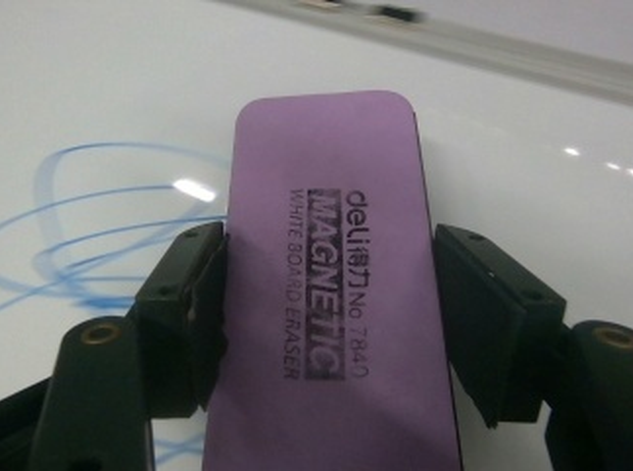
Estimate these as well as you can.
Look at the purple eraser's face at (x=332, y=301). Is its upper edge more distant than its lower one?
yes
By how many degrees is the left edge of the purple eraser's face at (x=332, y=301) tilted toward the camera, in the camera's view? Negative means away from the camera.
0
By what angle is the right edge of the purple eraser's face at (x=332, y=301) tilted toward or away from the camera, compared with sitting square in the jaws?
6 deg toward
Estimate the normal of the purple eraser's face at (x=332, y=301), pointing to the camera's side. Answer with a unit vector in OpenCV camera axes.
x=-0.04, y=-0.39, z=-0.92
